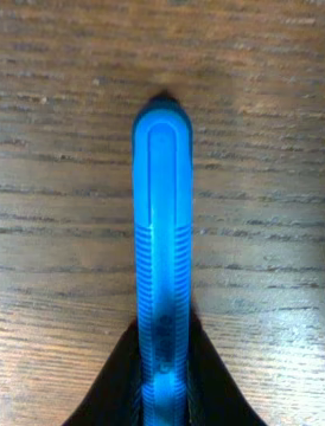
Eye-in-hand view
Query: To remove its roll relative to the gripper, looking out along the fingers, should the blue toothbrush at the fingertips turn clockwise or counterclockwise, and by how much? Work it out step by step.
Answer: Ends: upper (156, 96); lower (168, 424)
Axis, lower to upper (right, down, forward): [-0.03, -0.96, -0.27]
Fingers: [0.02, -0.44, 0.90]
Result: Turn it CW by 2°
